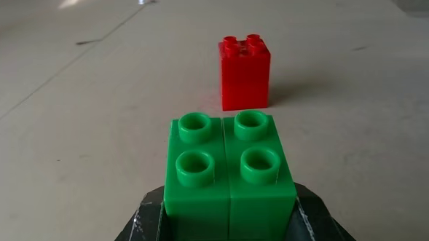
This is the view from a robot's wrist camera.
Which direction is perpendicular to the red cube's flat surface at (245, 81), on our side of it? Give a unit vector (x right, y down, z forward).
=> x=0.08, y=0.47, z=-0.88
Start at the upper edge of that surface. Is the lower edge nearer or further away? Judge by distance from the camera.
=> further away
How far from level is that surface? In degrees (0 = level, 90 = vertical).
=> 86 deg
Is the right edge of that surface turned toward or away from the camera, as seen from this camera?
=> away
